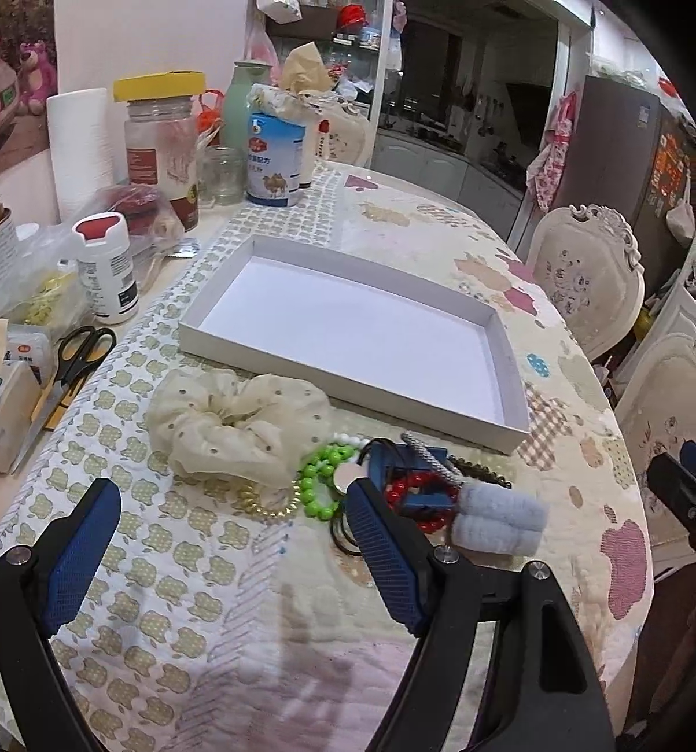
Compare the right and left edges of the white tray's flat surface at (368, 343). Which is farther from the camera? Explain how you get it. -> Normal (right, down, forward): x=0.26, y=-0.67, z=-0.69
Result: the right edge
